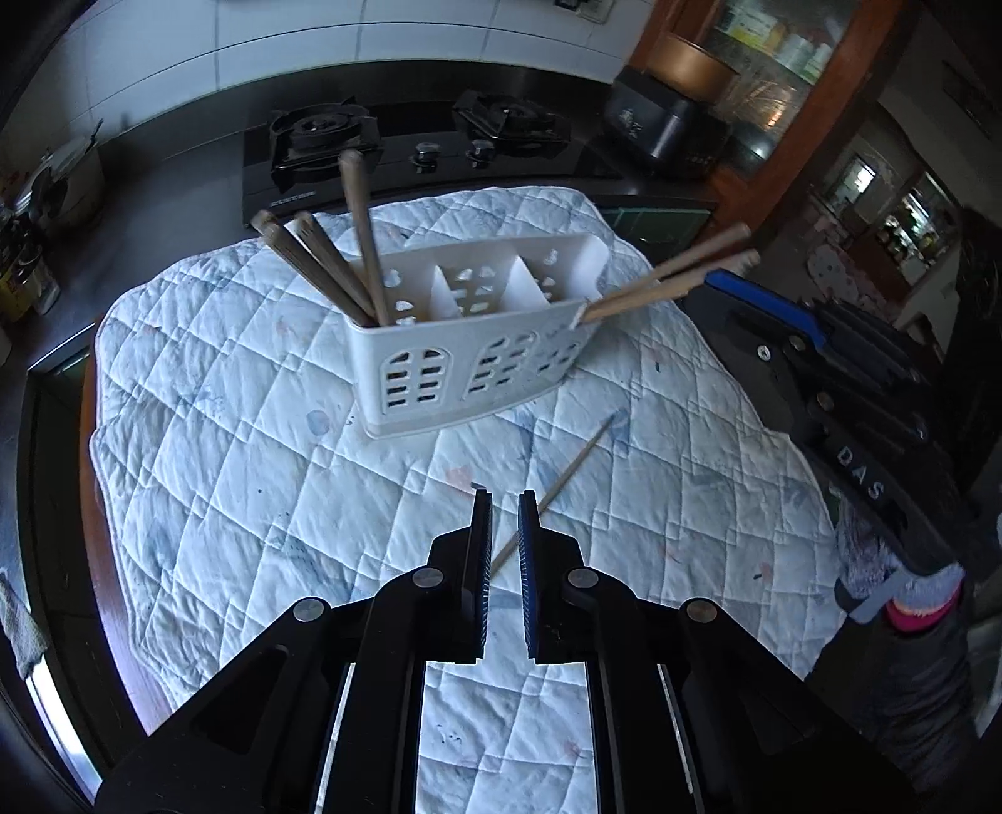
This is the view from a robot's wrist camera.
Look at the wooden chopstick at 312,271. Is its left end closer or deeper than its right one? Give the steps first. Ends: left 255,214; right 371,329
Axis, right to left (right, down, forward): x=0.01, y=-0.10, z=-0.99
Result: closer
